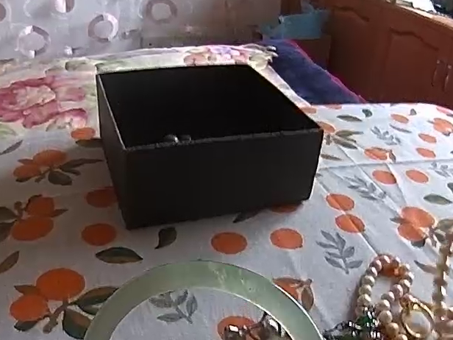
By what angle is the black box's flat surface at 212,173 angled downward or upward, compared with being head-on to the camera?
35 degrees down
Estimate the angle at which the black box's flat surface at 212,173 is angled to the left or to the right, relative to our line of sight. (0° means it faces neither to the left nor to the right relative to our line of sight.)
22 degrees right
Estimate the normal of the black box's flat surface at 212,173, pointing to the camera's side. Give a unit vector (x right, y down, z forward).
(0.34, 0.53, -0.77)
